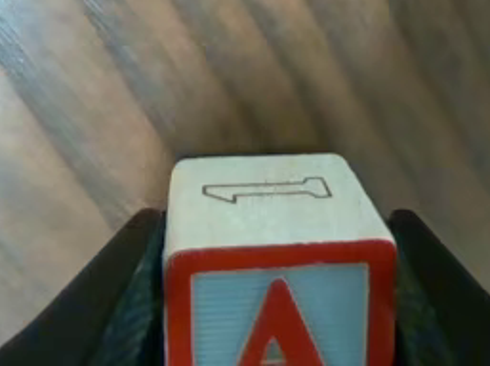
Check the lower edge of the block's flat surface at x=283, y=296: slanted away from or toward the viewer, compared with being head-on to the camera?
away

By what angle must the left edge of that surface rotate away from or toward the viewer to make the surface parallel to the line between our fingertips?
turn it 6° away from the viewer

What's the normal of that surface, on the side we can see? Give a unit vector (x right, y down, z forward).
(0.06, 0.28, -0.96)

